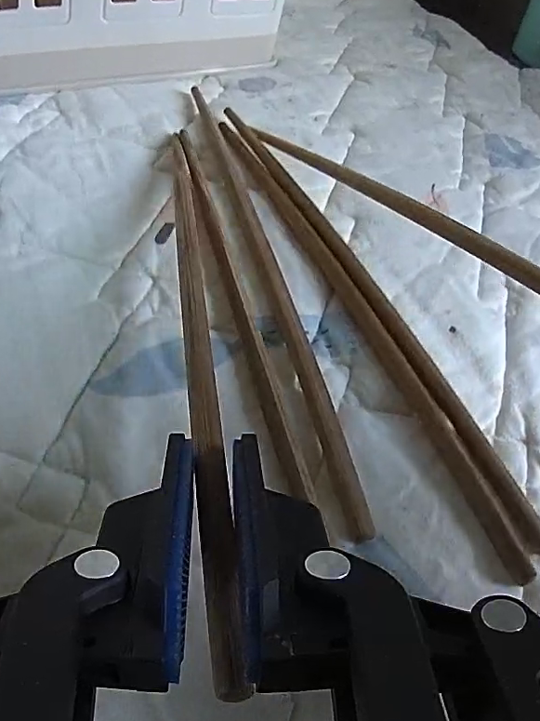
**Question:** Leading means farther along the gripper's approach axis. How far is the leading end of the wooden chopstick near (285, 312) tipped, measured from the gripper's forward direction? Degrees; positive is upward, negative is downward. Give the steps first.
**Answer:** Ends: upper (195, 86); lower (367, 540)
Axis, lower to upper (right, down, forward): x=-0.27, y=-0.81, z=0.51
Fingers: x=-0.10, y=-0.35, z=0.93
Result: 36

